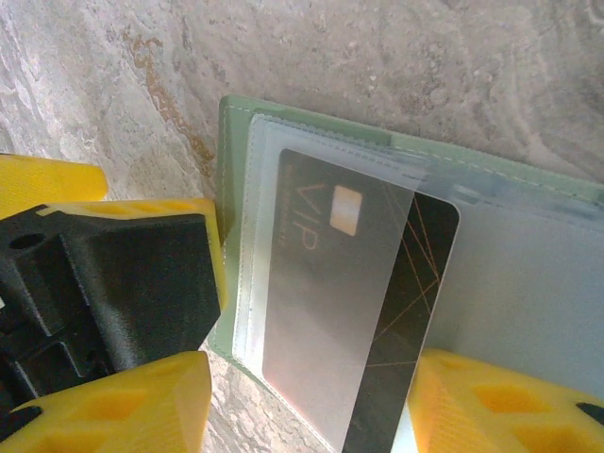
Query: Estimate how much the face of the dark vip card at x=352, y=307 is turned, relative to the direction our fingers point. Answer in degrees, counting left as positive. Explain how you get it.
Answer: Normal (right, down, forward): x=-0.64, y=0.19, z=-0.74
Fingers: x=0.00, y=-0.42, z=0.91
Result: 40
